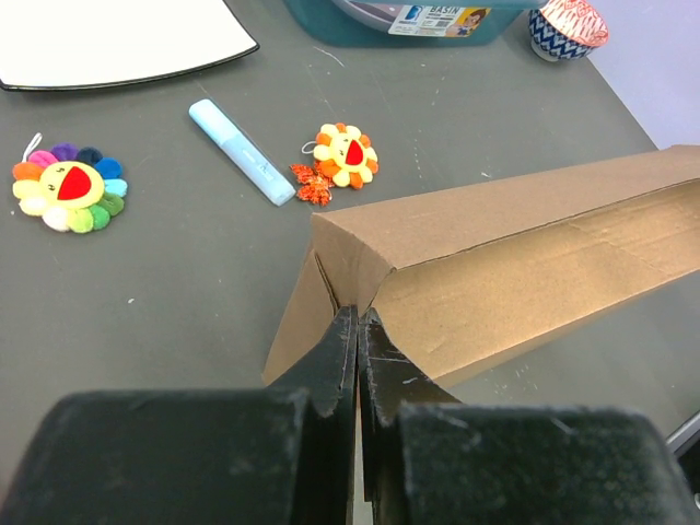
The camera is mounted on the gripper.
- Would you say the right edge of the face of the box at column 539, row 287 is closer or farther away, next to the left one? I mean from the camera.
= Farther away.
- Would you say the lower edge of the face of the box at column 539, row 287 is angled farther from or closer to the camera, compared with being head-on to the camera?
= Closer.
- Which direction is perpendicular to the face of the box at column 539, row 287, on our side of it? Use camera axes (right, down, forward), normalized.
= x=0.16, y=-0.56, z=-0.81
